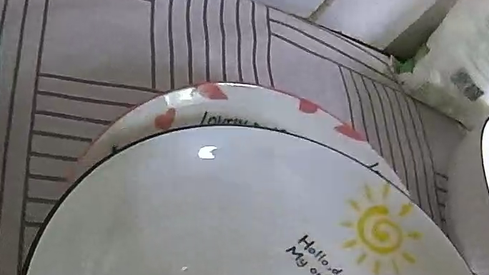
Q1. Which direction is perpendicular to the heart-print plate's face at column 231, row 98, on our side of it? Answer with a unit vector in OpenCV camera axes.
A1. (0.46, -0.46, -0.76)

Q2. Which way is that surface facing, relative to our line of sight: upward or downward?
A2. Upward.

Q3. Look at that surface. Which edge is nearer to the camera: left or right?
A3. The left edge.

